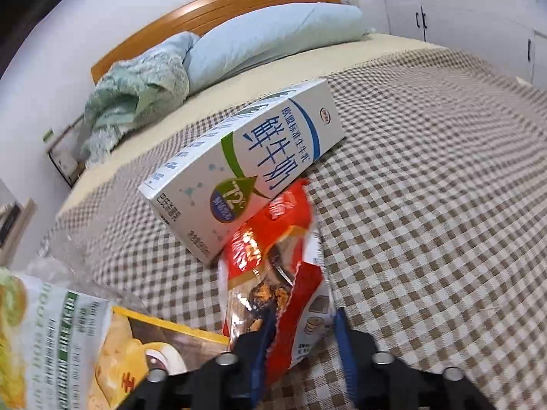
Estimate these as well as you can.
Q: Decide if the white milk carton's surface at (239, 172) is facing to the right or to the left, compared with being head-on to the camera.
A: right
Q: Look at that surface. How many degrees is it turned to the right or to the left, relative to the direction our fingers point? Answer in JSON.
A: {"direction": "right", "degrees": 42}
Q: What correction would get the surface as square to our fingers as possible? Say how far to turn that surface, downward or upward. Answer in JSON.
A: {"turn": "up", "degrees": 7}
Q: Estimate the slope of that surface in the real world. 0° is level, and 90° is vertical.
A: 74 degrees
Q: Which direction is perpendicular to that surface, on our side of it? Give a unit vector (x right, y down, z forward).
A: (0.57, 0.12, -0.81)
